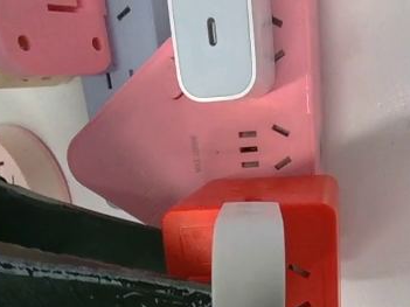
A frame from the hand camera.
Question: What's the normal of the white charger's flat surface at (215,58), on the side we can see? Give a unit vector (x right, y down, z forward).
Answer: [-0.21, 0.21, -0.95]

